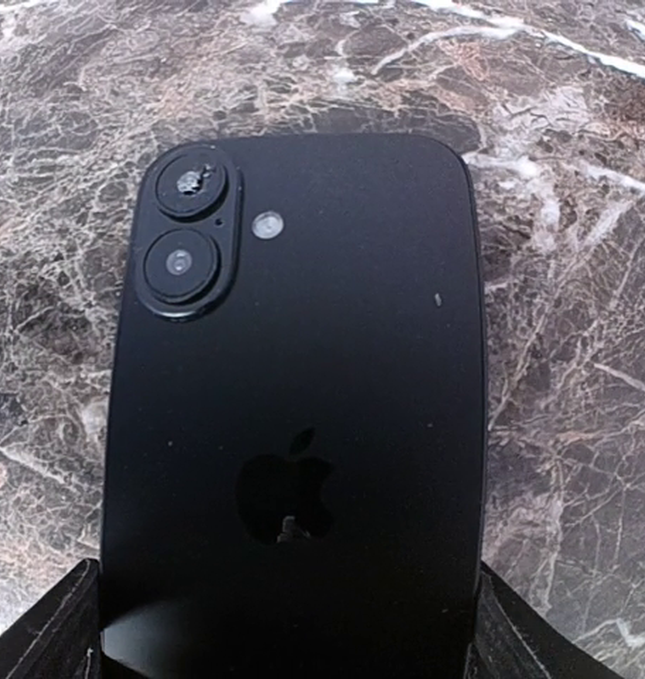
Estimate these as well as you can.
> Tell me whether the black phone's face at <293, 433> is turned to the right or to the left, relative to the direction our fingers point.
To the left
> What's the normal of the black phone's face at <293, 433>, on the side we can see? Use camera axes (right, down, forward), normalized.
[-0.03, -0.16, -0.99]
